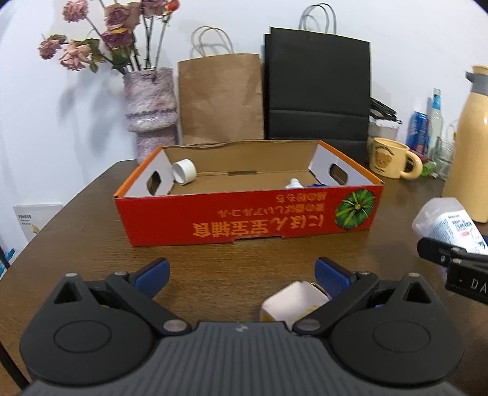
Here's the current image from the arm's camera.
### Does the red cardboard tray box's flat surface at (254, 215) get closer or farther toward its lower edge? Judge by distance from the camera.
Farther.

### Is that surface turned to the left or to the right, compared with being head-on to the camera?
To the right.

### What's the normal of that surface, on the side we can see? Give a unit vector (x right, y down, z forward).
(0.10, 0.50, -0.86)

